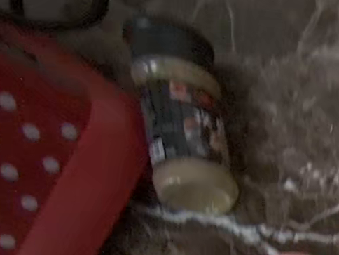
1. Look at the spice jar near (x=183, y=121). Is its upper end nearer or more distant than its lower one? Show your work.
Ends: upper (x=165, y=18); lower (x=200, y=212)
Axis, lower to upper (right, down, forward): [0.00, -0.84, 0.54]
Result: More distant
